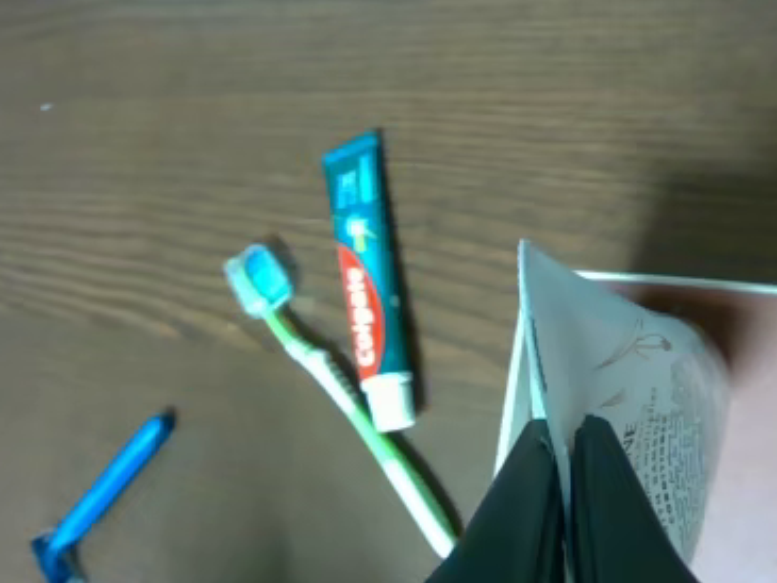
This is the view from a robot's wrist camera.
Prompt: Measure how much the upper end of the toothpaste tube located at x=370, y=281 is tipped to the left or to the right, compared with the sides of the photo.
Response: 9 degrees to the left.

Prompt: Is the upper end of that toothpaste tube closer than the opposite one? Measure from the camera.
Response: No.

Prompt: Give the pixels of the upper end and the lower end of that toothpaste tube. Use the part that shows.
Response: x=346, y=133 and x=395, y=430

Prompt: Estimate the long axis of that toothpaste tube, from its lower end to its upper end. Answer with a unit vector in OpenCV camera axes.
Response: x=-0.17, y=-0.93, z=0.31

